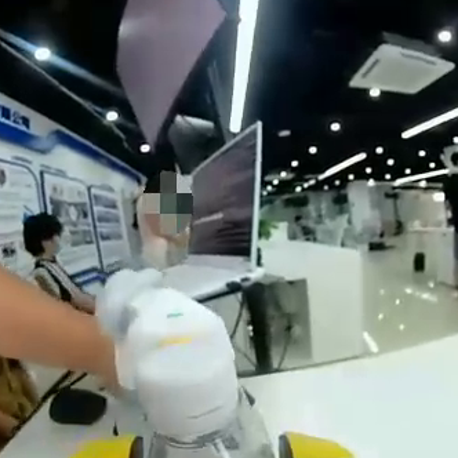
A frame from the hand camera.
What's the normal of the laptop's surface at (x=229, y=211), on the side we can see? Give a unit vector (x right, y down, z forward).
[-0.91, -0.11, -0.41]

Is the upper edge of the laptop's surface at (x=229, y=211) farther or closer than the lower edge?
farther

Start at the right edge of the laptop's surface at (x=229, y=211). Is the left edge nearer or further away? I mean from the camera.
further away

